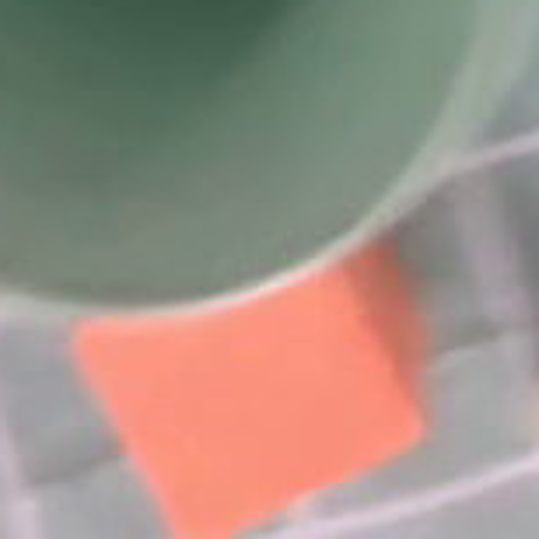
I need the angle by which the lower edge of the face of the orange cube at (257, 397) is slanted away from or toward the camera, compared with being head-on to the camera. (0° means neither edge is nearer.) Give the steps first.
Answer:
Normal (right, down, forward): x=-0.01, y=0.44, z=-0.90
Result: away by 29 degrees
